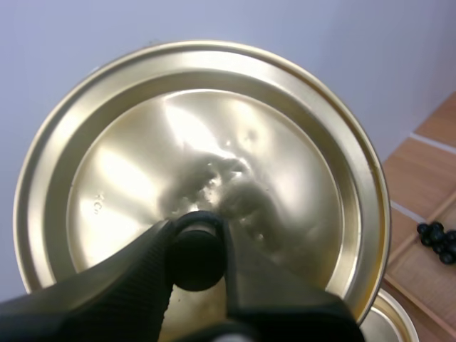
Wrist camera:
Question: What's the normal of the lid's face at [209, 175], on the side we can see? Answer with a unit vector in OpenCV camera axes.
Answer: x=0.00, y=0.07, z=-1.00

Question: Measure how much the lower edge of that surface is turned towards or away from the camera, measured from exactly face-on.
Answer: 5 deg away from the camera

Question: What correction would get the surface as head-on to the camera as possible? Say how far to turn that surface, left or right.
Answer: turn it 4 deg right

